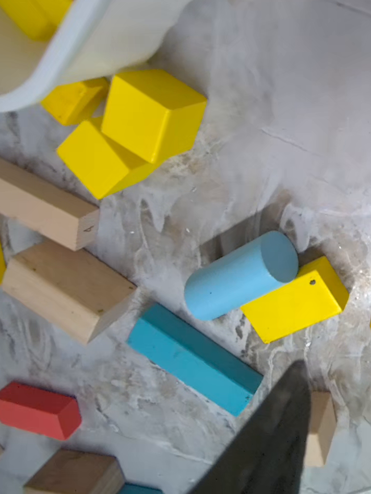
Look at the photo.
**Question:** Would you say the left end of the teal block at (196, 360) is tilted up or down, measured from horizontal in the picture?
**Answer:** up

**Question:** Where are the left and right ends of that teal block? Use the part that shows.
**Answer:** (139, 318) and (250, 399)

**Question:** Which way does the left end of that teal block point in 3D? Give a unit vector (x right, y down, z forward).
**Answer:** [-0.74, -0.63, 0.23]

